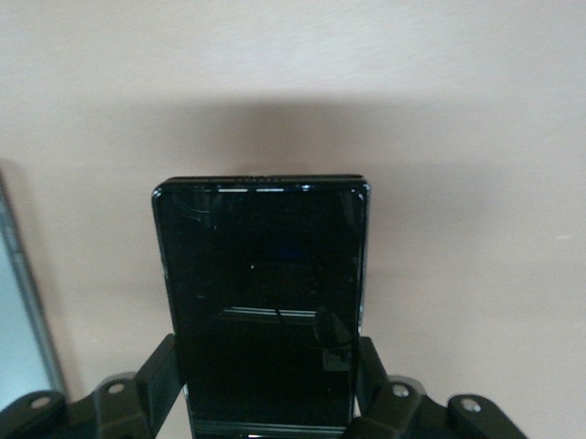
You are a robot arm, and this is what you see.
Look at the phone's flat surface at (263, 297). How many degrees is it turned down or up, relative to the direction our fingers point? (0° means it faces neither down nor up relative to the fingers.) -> down by 13°
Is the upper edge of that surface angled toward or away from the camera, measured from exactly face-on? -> toward
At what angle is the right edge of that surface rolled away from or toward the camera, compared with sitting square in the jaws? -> toward by 4°
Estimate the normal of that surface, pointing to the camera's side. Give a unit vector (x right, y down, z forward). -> (-0.06, 0.33, -0.94)
